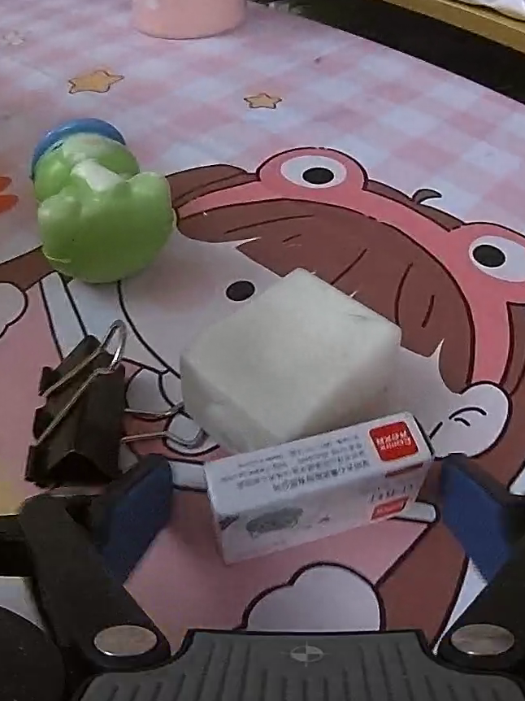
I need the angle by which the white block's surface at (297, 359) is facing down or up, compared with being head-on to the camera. 37 degrees up
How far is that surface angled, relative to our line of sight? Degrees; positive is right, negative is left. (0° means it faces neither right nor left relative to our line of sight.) 4
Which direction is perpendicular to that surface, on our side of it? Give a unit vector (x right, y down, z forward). x=0.01, y=-0.62, z=-0.79
